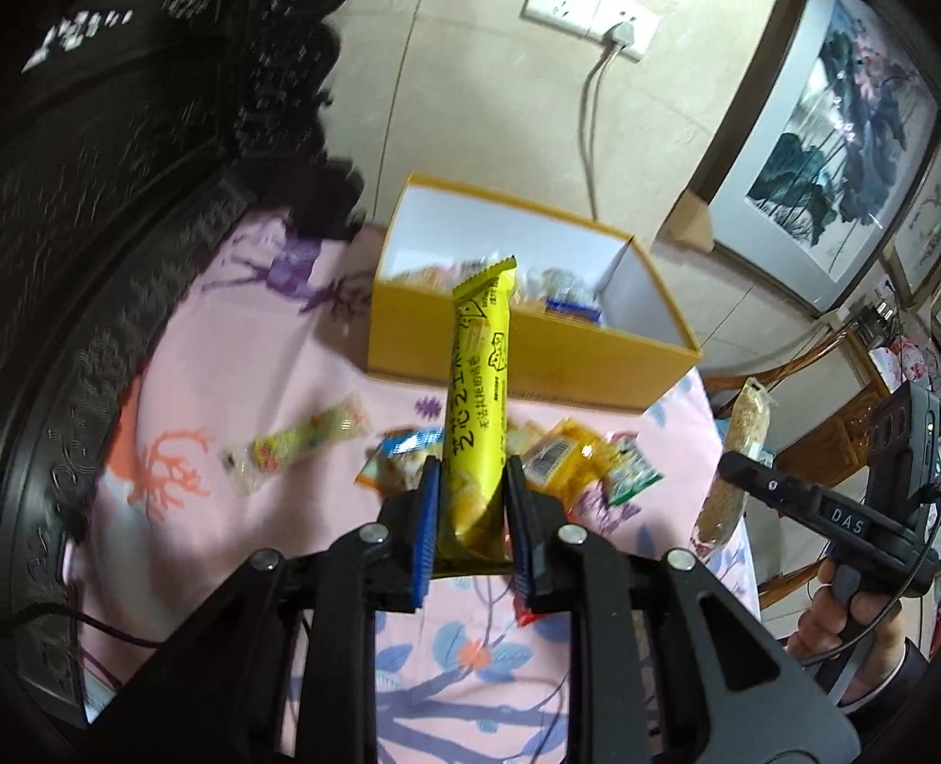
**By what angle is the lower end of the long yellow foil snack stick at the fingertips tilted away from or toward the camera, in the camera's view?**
Toward by 29 degrees

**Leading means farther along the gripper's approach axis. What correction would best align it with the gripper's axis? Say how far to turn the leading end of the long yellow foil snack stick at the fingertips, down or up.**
Turn it down by 45 degrees

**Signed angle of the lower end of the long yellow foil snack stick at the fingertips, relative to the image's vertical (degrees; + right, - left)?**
-3

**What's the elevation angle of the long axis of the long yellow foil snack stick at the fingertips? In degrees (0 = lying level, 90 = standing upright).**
9 degrees

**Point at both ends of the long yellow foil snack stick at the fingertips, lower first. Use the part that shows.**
(469, 576) and (485, 256)

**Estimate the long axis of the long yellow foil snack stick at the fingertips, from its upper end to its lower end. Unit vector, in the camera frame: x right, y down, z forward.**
x=-0.06, y=0.88, z=-0.48

